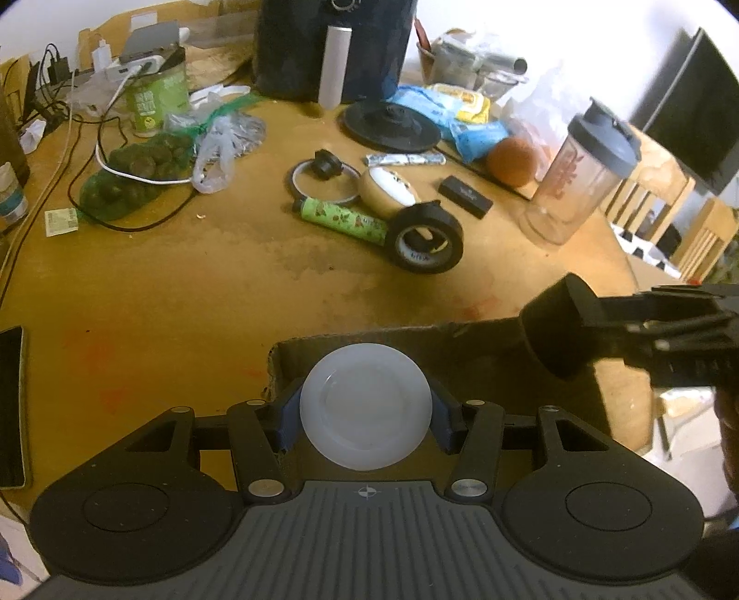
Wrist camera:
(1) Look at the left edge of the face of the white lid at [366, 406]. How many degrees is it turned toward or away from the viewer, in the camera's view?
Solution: Toward the viewer by 2°
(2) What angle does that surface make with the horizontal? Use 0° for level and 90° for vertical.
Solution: 10°
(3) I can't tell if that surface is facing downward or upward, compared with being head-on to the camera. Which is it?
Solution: Upward
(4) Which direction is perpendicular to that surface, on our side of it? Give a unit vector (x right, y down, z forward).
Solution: [0.04, -0.46, -0.89]
